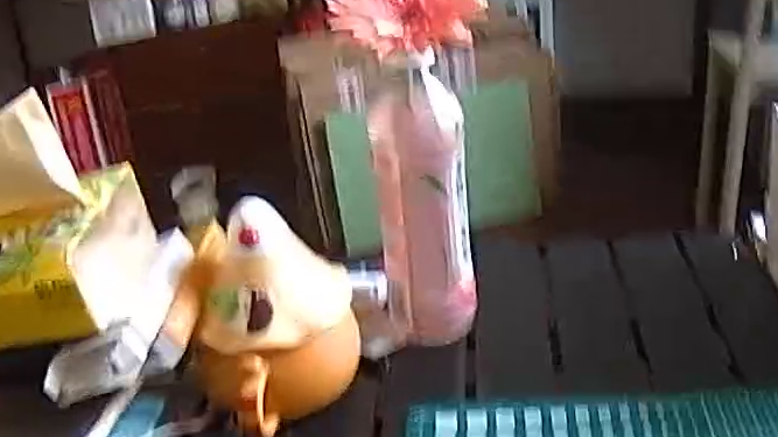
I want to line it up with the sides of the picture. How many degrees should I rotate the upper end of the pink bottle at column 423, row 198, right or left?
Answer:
Turn it 5° right
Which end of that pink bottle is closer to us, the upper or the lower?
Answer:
Upper
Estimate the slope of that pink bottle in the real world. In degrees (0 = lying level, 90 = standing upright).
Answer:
88°
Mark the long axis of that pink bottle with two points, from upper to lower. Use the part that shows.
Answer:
column 411, row 53 and column 438, row 344
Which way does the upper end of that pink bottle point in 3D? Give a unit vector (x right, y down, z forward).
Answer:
(-0.12, -0.93, -0.36)
